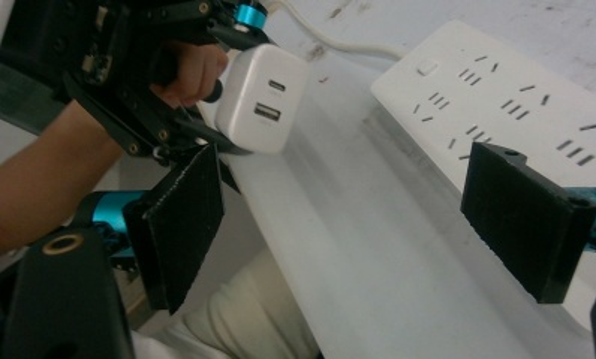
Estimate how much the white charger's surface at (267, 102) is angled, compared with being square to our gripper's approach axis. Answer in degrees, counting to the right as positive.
16

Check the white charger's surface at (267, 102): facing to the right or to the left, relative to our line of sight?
to the right

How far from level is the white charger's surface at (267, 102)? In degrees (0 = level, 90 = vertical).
66°

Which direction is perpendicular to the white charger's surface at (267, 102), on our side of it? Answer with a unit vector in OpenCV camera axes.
(0.23, 0.24, -0.94)

